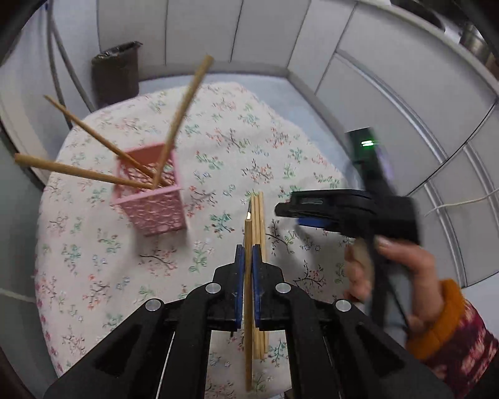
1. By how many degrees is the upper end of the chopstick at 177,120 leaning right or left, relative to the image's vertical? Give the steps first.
Ends: upper 210,55; lower 153,189
Result: 23 deg right
